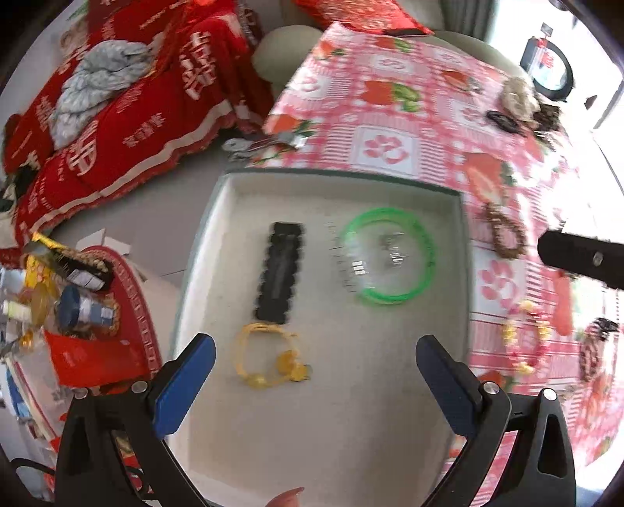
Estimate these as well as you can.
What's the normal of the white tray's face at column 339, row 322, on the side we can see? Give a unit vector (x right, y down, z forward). (-0.11, -0.35, -0.93)
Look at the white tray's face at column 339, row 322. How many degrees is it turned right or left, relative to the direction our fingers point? left by 8°
